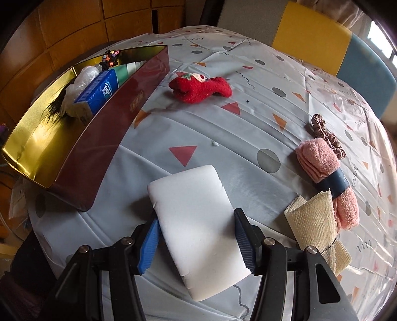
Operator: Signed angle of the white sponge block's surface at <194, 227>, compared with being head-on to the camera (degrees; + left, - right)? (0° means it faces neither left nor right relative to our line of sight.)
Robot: -7
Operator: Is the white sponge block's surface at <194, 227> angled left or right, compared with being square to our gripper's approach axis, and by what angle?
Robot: 10 degrees right.
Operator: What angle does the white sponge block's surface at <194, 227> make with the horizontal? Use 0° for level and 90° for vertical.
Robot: 5 degrees.
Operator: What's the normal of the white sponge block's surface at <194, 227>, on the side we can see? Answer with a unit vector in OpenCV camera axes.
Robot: (0.14, -0.48, -0.87)
